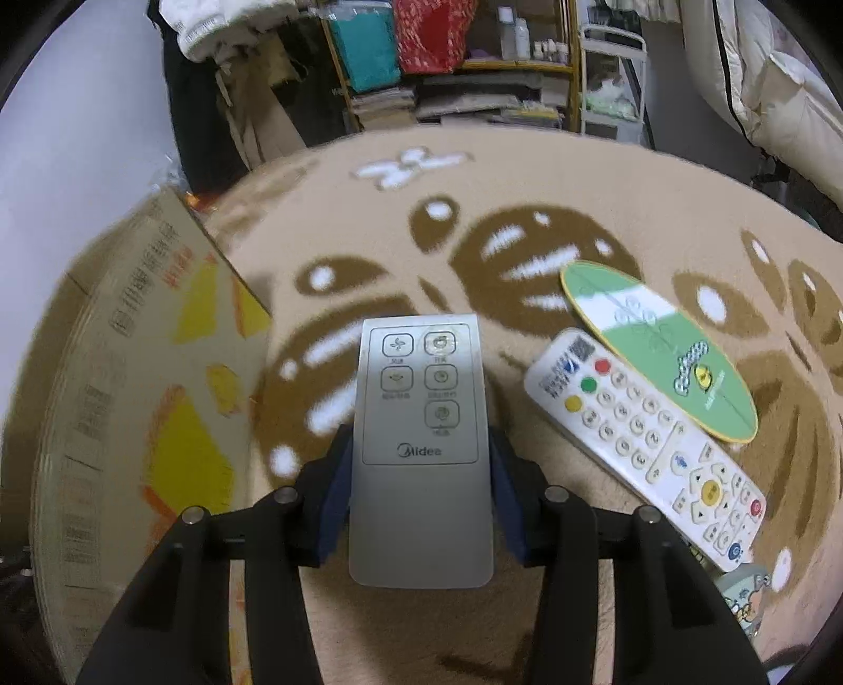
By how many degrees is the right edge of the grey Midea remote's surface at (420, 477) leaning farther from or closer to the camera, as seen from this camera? 8 degrees closer to the camera
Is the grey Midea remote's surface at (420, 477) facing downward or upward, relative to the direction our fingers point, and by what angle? 41 degrees upward
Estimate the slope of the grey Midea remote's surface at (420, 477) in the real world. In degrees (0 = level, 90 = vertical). 5 degrees
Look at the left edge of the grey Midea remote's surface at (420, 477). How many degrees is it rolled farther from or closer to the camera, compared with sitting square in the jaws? 8 degrees farther from the camera
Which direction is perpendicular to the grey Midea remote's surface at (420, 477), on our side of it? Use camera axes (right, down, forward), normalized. x=-0.13, y=-0.45, z=-0.88
